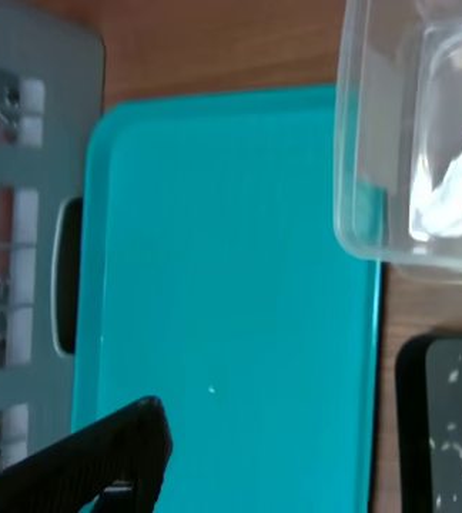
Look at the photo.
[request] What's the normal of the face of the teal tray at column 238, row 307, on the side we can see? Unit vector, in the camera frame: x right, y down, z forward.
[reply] [-0.61, -0.02, -0.79]
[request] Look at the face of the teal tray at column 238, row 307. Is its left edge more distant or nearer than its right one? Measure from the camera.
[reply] More distant.
